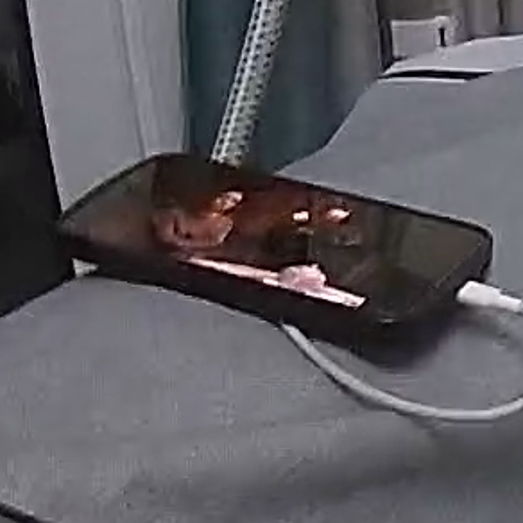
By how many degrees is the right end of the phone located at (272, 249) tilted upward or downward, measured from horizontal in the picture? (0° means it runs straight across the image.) down by 15°
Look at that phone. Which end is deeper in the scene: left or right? left
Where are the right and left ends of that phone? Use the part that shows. (480, 304) and (66, 195)
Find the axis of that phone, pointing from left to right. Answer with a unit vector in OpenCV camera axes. x=0.84, y=0.22, z=-0.50
